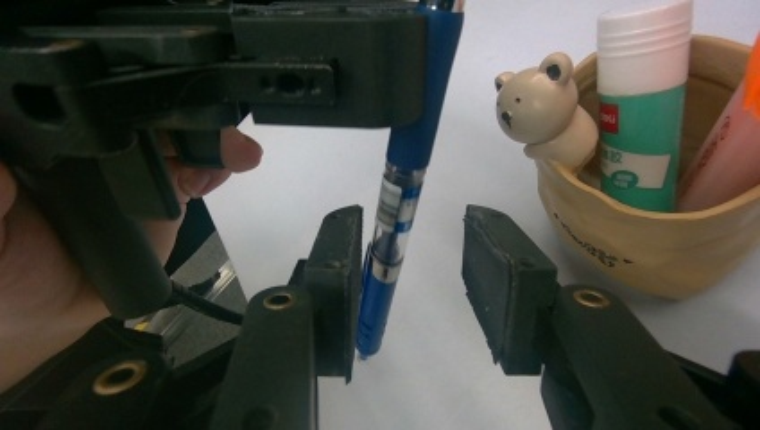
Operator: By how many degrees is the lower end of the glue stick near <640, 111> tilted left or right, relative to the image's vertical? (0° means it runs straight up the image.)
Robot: left by 2°
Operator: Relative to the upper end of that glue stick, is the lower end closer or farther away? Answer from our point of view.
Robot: farther away
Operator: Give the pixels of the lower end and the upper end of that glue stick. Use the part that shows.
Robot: <637, 210> and <643, 2>
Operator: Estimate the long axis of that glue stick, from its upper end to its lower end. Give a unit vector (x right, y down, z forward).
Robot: (0.25, 0.87, 0.42)
